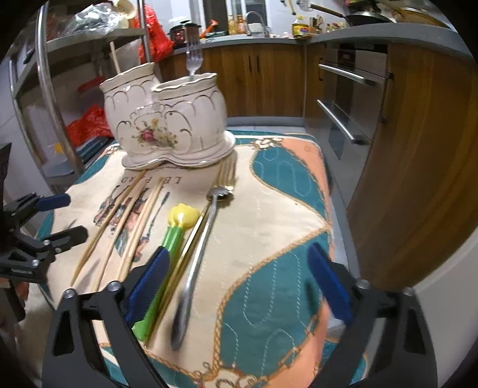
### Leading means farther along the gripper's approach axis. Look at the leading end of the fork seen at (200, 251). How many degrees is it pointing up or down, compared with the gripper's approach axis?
up by 31°

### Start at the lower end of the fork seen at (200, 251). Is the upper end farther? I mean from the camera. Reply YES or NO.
YES

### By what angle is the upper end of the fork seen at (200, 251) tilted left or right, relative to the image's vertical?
right by 17°

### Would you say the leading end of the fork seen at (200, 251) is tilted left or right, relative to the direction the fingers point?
right

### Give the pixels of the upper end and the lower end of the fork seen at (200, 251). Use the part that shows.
(234, 151) and (172, 349)

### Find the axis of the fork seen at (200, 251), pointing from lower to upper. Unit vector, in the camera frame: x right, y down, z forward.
[0.16, -0.70, 0.70]

